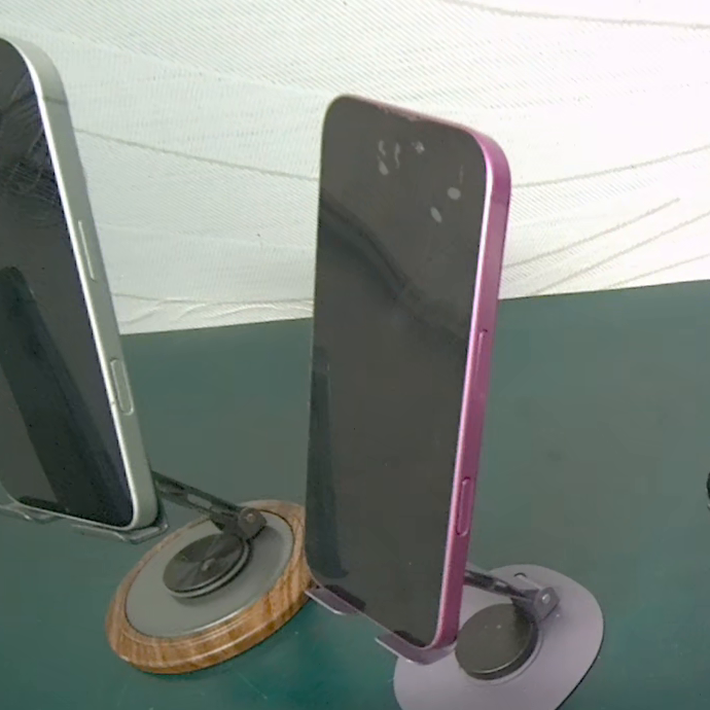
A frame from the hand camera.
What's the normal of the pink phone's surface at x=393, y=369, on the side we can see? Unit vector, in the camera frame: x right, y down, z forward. [-0.83, -0.01, -0.56]
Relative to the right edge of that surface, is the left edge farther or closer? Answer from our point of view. Farther
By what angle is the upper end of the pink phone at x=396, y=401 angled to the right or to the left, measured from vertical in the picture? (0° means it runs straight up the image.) To the right by 6°
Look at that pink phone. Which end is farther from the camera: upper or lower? The lower end
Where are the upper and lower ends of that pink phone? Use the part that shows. x=427, y=113 and x=369, y=659
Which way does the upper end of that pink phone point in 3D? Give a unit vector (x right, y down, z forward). [0.15, -0.97, -0.21]
